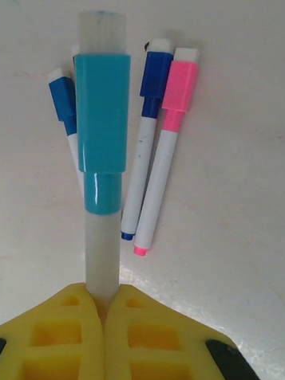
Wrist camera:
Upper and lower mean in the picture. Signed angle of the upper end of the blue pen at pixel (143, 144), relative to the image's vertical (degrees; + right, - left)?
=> 10
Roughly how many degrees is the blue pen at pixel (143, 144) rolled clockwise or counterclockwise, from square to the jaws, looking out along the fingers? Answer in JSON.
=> {"direction": "clockwise", "degrees": 8}
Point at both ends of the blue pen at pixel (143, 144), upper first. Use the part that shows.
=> (162, 38) and (127, 240)
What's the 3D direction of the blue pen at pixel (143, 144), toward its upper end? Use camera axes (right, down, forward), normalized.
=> [0.17, -0.96, -0.23]
